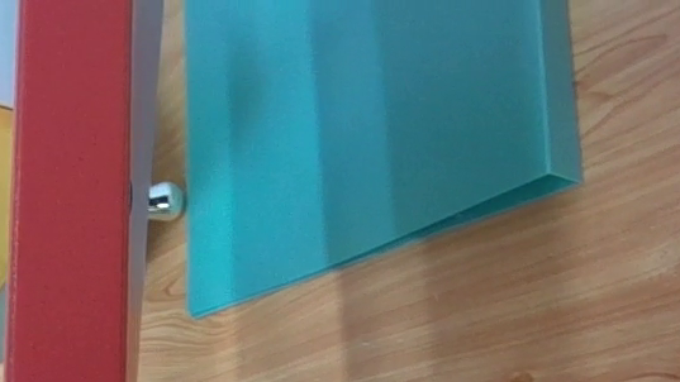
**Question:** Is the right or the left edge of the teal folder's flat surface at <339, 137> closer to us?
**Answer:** Right.

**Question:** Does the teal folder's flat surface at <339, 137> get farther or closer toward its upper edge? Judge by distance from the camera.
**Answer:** Farther.

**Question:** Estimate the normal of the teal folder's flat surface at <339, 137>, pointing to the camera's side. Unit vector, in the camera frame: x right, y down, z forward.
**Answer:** (-0.70, -0.22, -0.68)

